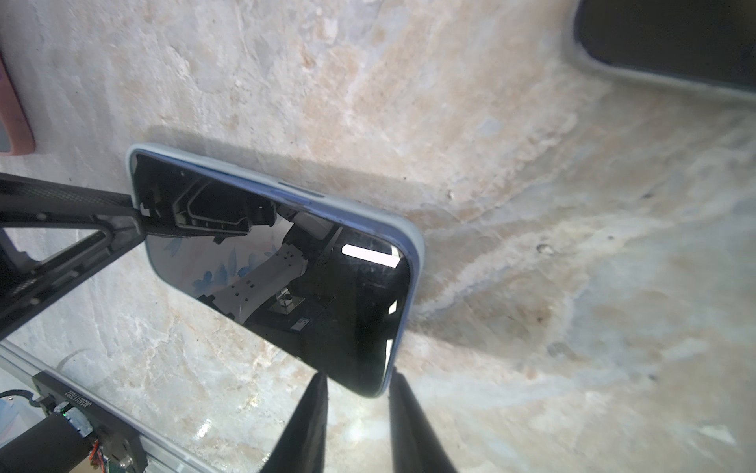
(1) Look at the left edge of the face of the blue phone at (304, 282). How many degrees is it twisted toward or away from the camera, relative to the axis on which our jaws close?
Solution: 22 degrees away from the camera
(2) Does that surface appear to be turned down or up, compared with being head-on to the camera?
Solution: down
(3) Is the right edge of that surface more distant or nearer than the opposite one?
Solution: nearer
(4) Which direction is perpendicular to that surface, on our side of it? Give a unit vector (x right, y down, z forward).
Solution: (-0.30, 0.19, -0.94)
